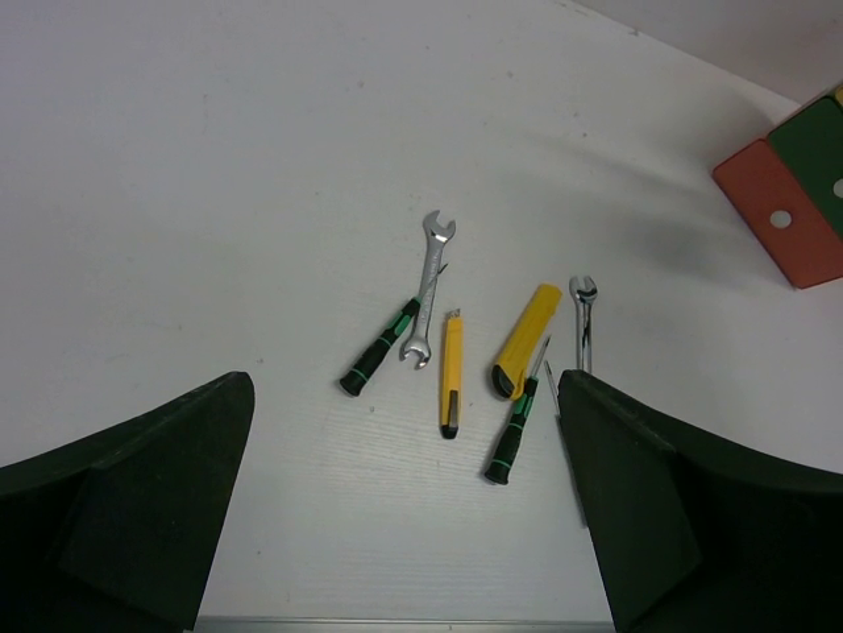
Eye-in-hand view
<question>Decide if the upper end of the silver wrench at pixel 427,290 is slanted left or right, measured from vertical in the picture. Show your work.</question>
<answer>Ends: upper 441,212; lower 413,368
Result: Right.</answer>
